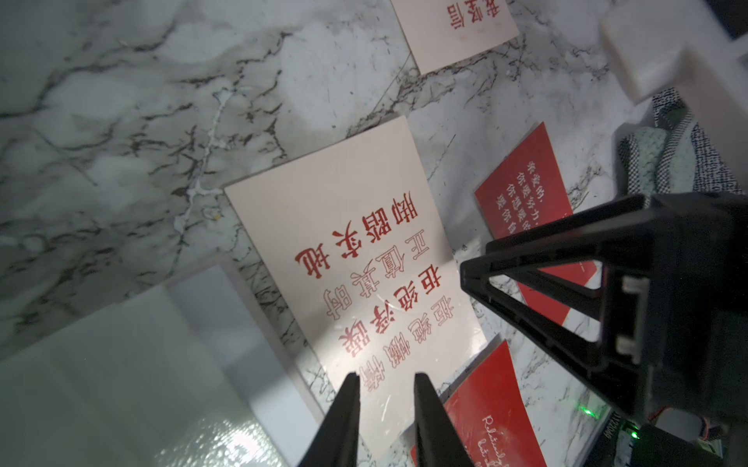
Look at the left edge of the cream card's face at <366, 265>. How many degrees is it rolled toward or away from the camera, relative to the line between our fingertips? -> Toward by 29°
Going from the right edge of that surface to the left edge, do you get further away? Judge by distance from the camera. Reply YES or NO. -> NO
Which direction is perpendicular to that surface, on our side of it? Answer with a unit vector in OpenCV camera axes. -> x=0.45, y=0.01, z=-0.89
